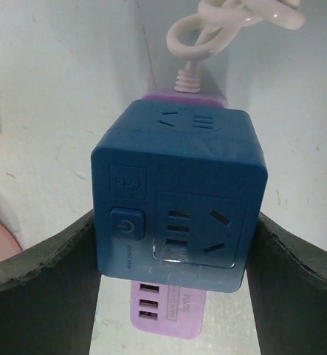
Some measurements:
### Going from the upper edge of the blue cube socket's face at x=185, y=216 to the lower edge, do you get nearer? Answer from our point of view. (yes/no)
No.

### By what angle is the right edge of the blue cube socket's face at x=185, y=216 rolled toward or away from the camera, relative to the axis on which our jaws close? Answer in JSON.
{"direction": "toward", "degrees": 6}

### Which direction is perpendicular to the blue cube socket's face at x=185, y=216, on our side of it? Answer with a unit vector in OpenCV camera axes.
(-0.14, 0.39, -0.91)

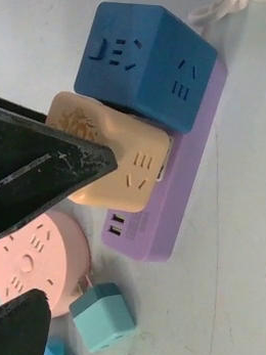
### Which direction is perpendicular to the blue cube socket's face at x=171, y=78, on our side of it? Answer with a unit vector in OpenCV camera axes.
(0.68, 0.22, -0.70)

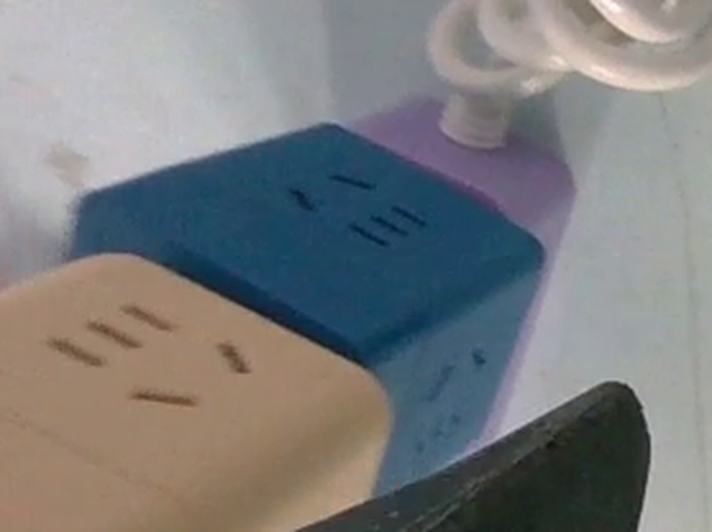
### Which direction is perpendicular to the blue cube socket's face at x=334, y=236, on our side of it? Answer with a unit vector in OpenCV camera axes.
(0.22, -0.80, -0.55)

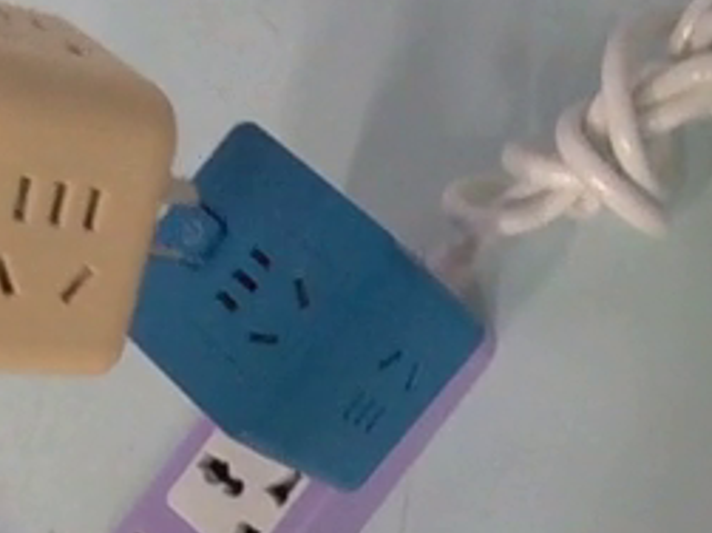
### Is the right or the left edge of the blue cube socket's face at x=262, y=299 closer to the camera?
Right.

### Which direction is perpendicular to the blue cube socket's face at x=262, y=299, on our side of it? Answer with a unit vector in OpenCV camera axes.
(-0.43, -0.34, -0.84)

